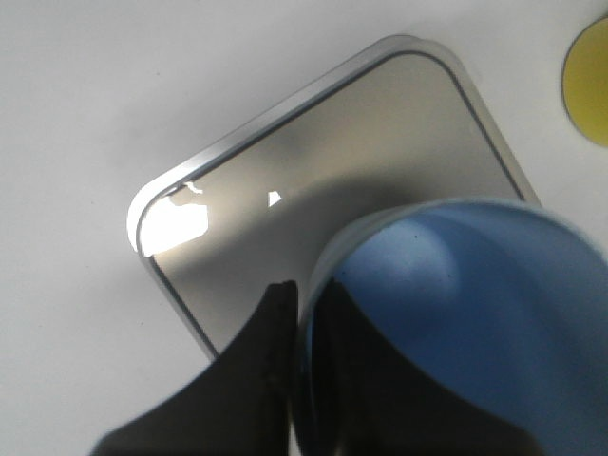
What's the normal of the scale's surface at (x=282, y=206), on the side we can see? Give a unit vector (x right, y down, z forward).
(0.13, 0.16, -0.98)

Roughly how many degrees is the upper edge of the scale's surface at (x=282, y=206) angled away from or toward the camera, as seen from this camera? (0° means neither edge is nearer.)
6 degrees toward

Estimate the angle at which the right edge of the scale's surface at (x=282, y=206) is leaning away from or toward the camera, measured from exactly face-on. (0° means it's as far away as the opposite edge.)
5 degrees away

